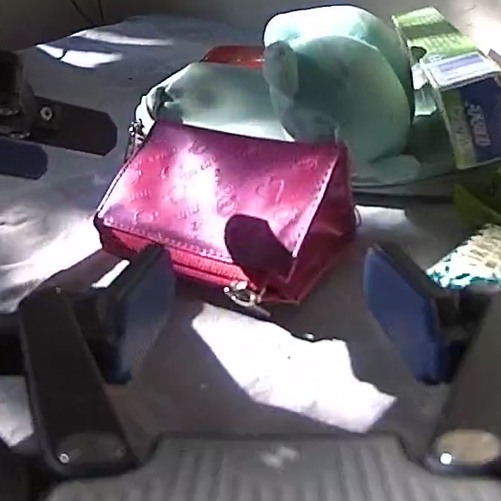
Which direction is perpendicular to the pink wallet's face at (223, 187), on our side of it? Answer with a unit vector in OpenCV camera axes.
x=-0.34, y=-0.40, z=-0.85
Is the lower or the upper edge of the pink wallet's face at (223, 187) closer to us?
the lower edge
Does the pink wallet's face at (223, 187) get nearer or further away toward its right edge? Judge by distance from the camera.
nearer
